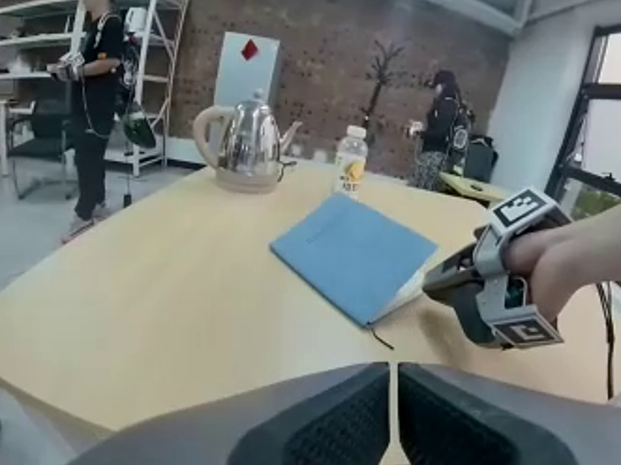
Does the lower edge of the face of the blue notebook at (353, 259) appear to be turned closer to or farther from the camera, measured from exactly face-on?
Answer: Closer.
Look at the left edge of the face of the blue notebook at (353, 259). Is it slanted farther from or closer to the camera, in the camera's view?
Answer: Farther.
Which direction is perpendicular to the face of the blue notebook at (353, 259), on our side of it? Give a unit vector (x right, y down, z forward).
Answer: [-0.39, -0.62, -0.68]
